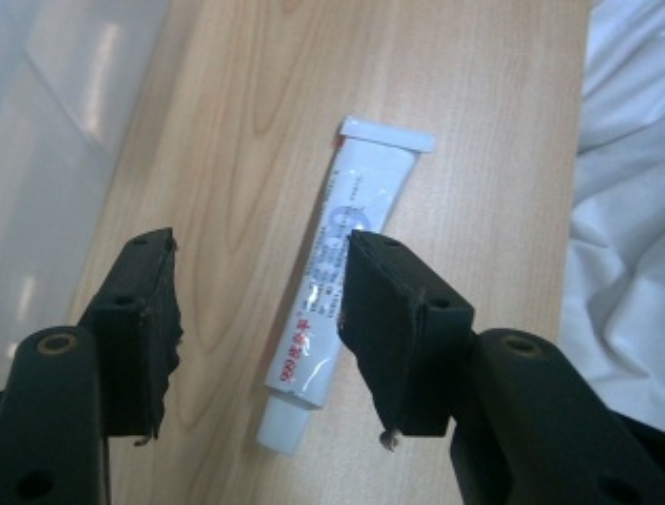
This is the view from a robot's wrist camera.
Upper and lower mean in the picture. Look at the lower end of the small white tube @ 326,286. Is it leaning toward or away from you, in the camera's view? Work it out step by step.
Ends: lower 273,449; upper 377,122
Axis, upper to lower (right, down, forward): (-0.28, 0.89, -0.37)
Result: toward
